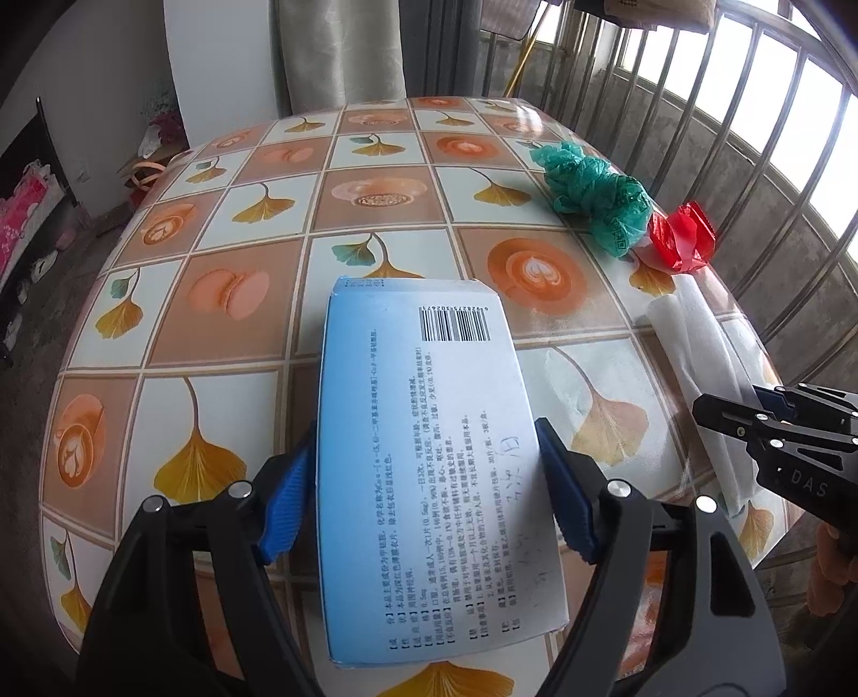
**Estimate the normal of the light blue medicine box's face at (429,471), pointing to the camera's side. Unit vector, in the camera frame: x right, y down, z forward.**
x=0.11, y=-0.57, z=-0.81

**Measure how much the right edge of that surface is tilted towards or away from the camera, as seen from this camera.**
Away by 7°.

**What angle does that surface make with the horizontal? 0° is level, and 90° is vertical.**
3°.

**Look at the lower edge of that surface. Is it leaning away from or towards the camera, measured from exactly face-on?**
Towards.

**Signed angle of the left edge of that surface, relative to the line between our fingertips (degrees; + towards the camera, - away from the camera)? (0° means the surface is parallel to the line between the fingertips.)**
6

